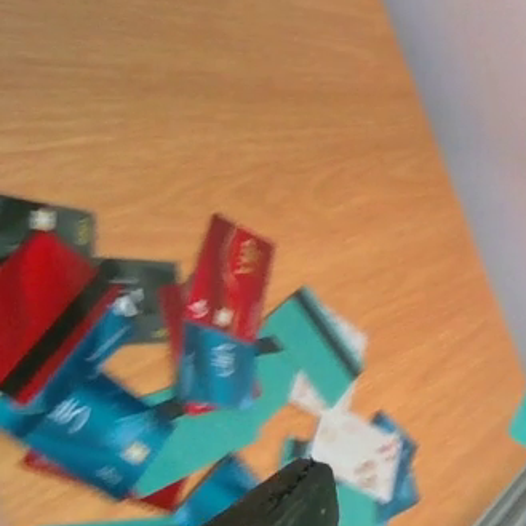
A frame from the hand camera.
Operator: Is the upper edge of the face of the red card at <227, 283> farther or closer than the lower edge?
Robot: farther
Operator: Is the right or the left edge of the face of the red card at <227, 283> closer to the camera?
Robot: left
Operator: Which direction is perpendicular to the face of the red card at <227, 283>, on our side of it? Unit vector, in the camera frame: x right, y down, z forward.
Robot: x=0.58, y=-0.30, z=-0.76
